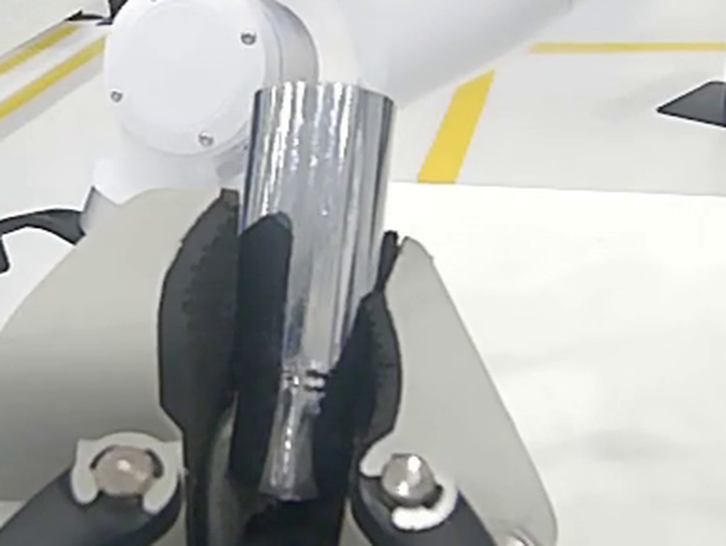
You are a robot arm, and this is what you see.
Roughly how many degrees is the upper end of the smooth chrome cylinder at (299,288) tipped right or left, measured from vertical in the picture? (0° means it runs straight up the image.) 7 degrees right.
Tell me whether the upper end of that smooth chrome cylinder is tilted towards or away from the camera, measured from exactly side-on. Away.
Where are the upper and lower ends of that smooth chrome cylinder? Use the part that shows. (322,81) and (275,497)
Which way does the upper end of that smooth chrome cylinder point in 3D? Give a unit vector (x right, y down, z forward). [0.10, -0.97, 0.21]
